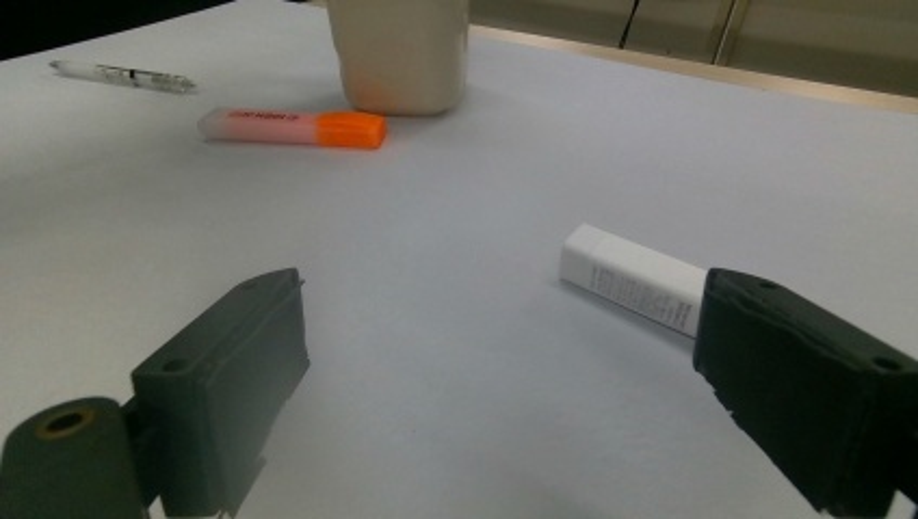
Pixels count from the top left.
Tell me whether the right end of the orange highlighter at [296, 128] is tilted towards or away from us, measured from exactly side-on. Towards.
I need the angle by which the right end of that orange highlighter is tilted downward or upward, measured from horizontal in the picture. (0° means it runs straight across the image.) 3 degrees down.
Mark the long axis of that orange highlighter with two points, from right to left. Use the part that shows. [384, 132] and [197, 123]
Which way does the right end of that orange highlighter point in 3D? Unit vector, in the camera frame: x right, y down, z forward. [0.99, 0.08, -0.10]
